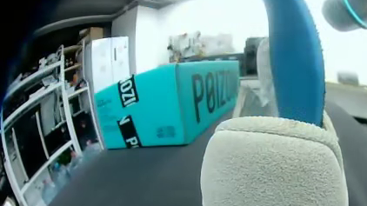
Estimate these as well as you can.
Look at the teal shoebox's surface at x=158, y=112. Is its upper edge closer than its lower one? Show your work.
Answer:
Normal (right, down, forward): (-0.49, 0.23, -0.84)
Result: Yes.
